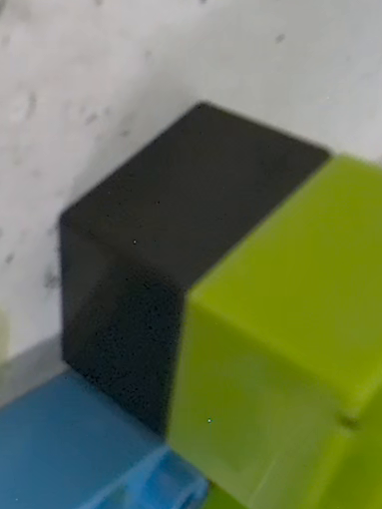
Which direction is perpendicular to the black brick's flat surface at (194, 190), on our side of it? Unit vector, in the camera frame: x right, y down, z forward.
x=0.15, y=-0.65, z=-0.75
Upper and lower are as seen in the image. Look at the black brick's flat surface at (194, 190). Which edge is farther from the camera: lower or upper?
Upper
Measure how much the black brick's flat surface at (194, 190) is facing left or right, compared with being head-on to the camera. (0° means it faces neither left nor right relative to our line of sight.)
11 deg right
